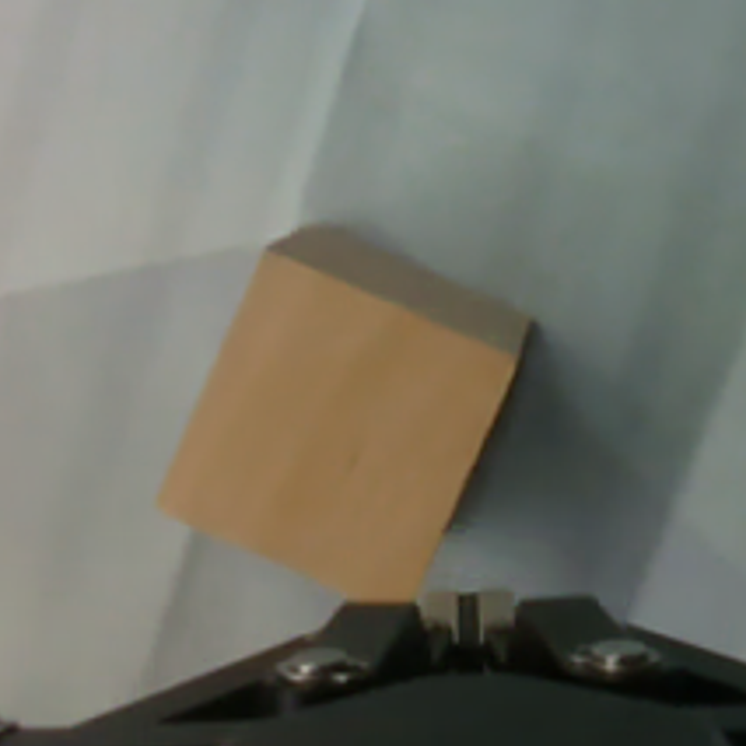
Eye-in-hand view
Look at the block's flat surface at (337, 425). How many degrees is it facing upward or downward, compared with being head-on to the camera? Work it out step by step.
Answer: Normal (right, down, forward): (-0.10, 0.19, -0.98)
Result: downward by 13 deg
